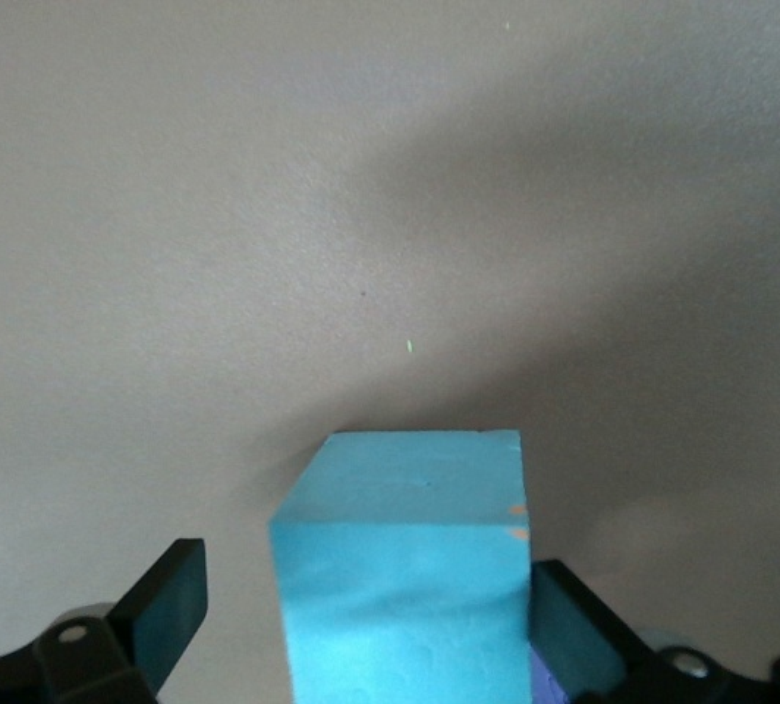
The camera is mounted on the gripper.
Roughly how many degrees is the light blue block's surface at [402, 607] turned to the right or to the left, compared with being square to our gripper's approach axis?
to the left by 7 degrees
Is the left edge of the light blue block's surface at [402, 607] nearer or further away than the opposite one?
further away
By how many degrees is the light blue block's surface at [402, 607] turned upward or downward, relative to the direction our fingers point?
downward by 9 degrees
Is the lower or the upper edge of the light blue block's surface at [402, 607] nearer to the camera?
the upper edge
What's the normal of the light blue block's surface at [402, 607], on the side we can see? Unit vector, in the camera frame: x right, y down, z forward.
[-0.16, 0.23, -0.96]
